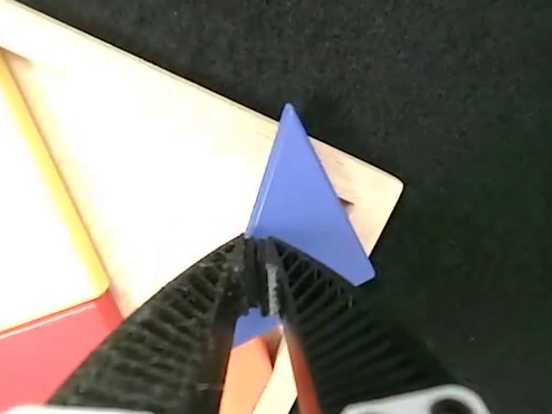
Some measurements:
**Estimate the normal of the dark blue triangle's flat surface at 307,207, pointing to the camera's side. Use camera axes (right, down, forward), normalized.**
(-0.03, 0.33, -0.94)

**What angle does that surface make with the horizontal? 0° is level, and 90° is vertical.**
5°.

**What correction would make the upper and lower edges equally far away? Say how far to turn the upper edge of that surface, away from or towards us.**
Turn it 20° away from us.

